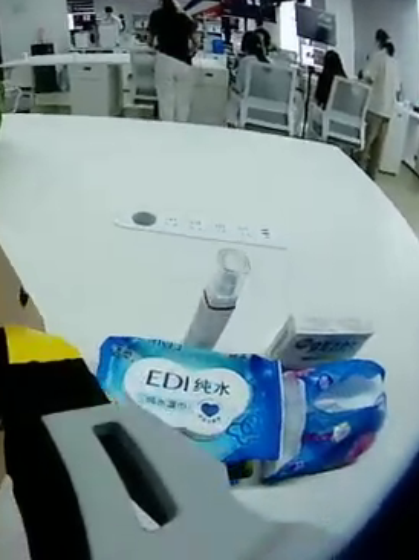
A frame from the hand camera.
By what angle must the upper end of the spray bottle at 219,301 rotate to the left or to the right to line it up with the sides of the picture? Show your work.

Ends: upper 240,251; lower 193,348
Result: Turn it 26 degrees to the left.

